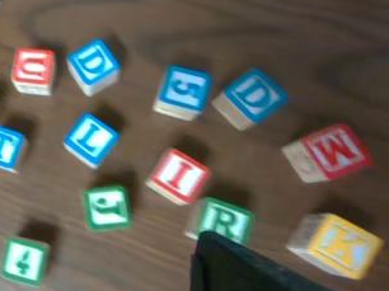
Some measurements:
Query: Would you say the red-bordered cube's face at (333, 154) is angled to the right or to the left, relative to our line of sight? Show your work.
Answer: Normal (right, down, forward): x=0.18, y=-0.19, z=-0.97
Result: To the right
